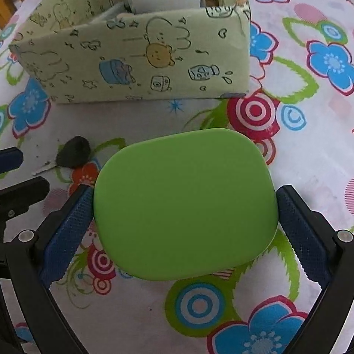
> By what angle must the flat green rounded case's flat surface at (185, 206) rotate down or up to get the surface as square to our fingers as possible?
Turn it 40° down
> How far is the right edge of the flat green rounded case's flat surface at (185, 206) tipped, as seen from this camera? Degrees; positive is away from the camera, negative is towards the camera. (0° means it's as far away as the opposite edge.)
0
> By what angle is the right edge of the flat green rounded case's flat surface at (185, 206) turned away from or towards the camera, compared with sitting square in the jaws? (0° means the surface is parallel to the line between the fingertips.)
1° towards
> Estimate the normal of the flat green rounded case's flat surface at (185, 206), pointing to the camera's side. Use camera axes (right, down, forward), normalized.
(-0.04, -0.20, -0.98)
